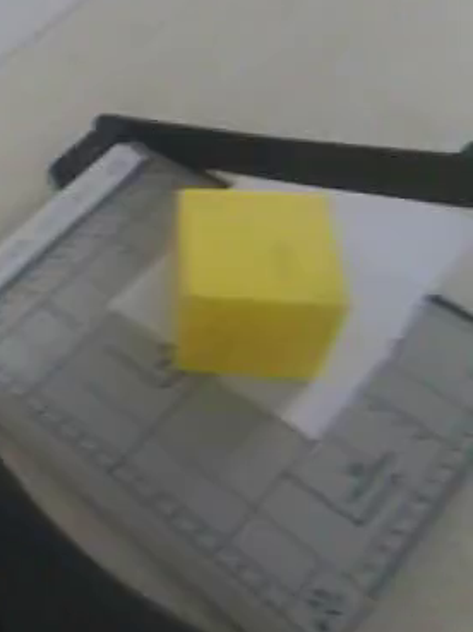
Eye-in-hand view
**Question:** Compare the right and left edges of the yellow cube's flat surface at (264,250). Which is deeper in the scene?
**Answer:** right

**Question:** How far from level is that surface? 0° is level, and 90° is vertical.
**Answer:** 2°

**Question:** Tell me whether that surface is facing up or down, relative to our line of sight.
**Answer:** up

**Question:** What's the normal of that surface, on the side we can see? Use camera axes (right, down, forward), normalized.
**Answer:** (0.19, -0.55, -0.81)

